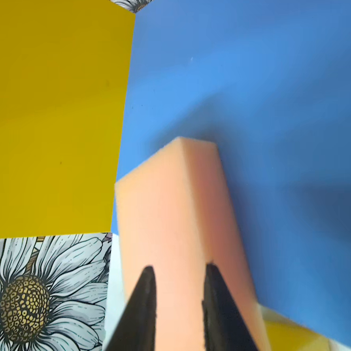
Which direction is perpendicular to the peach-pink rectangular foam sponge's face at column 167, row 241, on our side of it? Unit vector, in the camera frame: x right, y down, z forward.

x=-0.78, y=-0.04, z=-0.63

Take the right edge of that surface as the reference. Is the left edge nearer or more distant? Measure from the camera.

More distant

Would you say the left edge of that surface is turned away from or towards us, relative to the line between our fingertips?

Away from us

